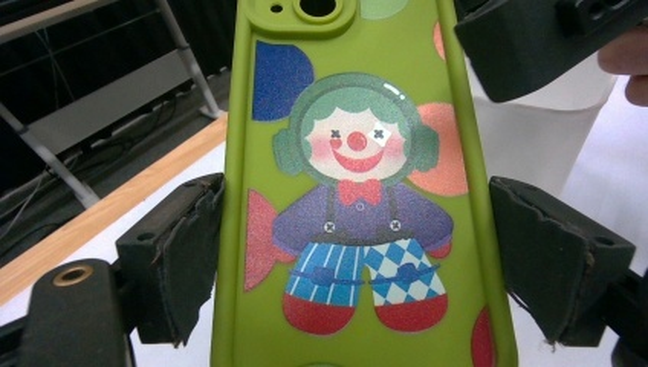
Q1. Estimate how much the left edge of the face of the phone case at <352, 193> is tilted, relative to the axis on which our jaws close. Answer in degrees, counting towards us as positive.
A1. 1

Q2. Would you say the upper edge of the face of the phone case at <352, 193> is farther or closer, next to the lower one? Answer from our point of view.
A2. Farther.

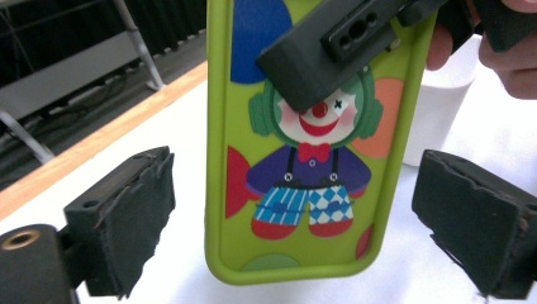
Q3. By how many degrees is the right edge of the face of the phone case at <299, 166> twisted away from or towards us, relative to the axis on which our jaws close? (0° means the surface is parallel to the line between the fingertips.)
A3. 11 deg away.

